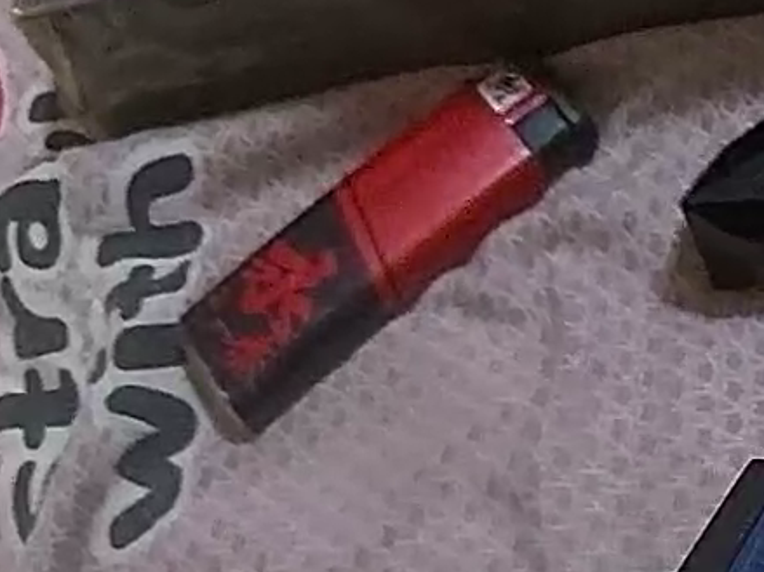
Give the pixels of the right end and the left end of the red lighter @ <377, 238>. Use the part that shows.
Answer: <565, 83> and <203, 404>
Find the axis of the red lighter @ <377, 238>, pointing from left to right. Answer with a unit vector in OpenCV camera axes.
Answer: x=0.77, y=-0.64, z=0.06
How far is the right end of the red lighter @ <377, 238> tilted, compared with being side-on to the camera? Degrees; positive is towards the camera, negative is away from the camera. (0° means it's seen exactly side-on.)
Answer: -5
